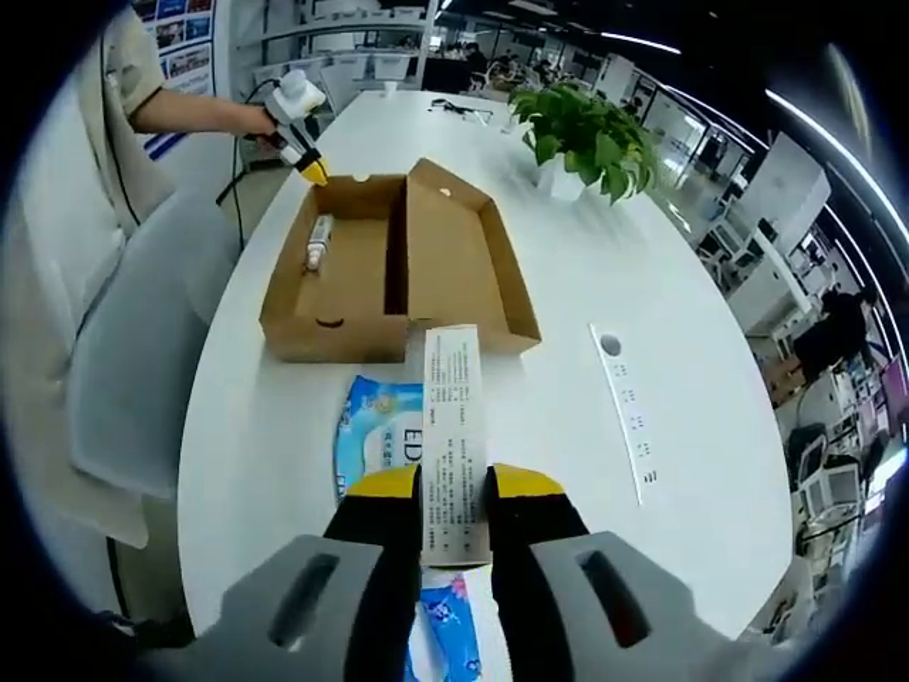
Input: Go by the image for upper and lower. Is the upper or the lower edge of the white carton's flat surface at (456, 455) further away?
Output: upper
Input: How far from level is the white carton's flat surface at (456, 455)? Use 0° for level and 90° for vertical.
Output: 11°
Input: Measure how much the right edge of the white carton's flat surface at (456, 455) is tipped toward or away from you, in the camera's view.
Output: 1° toward
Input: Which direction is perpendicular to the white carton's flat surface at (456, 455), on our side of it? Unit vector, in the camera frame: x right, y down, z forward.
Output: (-0.03, -0.55, -0.83)
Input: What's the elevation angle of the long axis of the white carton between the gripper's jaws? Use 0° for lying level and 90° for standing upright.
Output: 1°
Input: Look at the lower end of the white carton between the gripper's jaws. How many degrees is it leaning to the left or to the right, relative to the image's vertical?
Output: 0°
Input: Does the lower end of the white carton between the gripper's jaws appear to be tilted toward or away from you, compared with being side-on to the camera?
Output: toward
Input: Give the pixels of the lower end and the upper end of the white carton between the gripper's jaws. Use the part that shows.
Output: (454, 566) and (452, 326)
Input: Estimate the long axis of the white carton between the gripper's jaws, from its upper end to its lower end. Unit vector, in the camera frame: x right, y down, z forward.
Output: (0.01, 0.83, -0.56)
